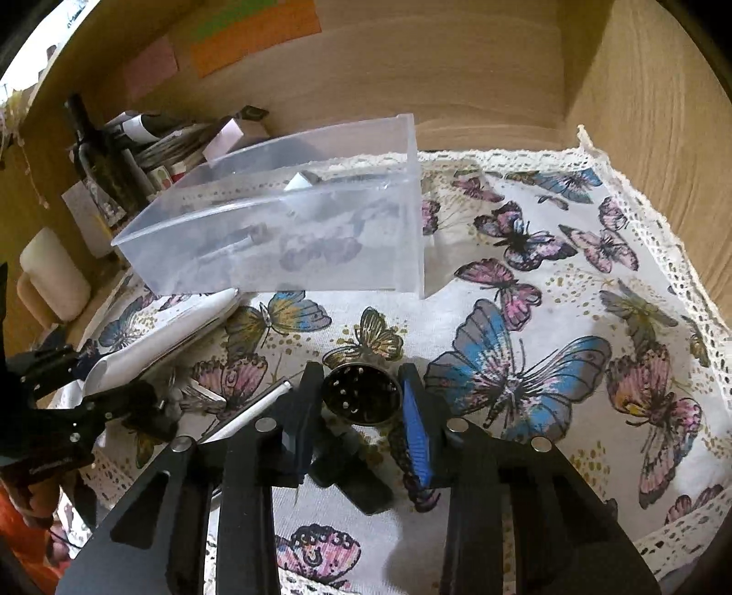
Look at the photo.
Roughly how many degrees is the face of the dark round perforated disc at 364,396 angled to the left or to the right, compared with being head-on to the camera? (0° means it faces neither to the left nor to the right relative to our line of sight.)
To the left by 6°
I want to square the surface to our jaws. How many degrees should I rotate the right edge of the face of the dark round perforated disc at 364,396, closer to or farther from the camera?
Turn it farther from the camera by 7°
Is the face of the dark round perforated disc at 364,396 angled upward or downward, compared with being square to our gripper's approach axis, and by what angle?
Upward by 16°
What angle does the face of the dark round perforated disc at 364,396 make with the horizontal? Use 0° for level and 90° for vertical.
40°
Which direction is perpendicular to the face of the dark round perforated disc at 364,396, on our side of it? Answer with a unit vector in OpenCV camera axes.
x=-0.09, y=-0.04, z=-1.00
